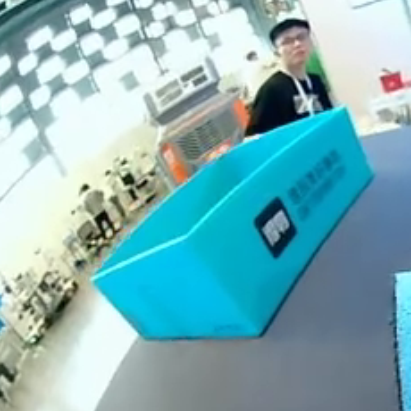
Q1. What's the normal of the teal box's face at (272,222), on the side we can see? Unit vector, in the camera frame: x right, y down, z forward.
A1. x=0.58, y=-0.21, z=-0.79

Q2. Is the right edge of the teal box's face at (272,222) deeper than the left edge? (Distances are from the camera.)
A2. Yes

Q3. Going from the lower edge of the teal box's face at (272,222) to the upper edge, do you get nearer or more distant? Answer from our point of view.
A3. More distant

